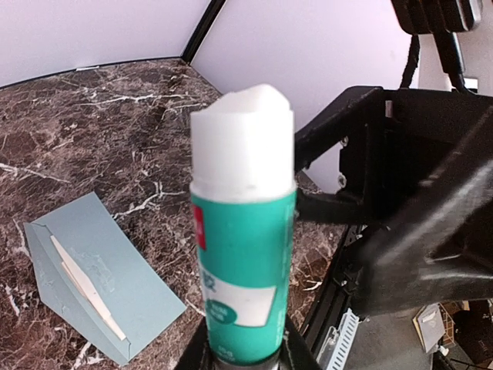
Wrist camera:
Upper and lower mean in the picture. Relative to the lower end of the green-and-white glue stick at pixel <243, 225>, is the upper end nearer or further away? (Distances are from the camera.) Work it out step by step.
Ends: upper <241, 84>; lower <244, 365>
Axis, lower to upper (right, down, forward): [-0.01, -0.96, -0.28]
Result: nearer
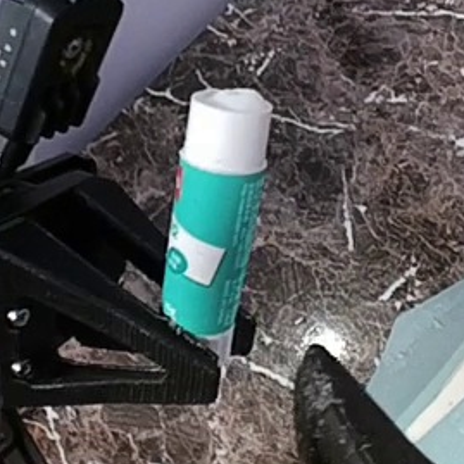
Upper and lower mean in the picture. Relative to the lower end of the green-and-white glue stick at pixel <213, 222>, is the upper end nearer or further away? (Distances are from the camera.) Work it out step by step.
Ends: upper <228, 87>; lower <195, 357>
Axis, lower to upper (right, down, forward): [0.12, -0.89, -0.43]
Result: nearer
